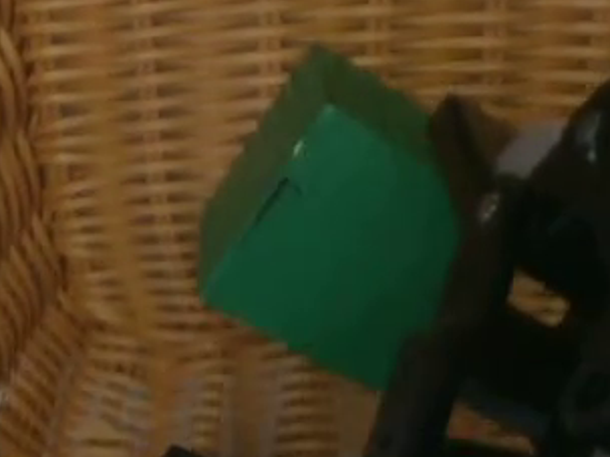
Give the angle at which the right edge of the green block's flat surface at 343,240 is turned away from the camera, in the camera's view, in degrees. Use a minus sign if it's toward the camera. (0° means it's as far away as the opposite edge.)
4
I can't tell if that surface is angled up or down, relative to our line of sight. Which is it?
Down
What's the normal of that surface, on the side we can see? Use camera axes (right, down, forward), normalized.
[0.04, 0.38, -0.93]
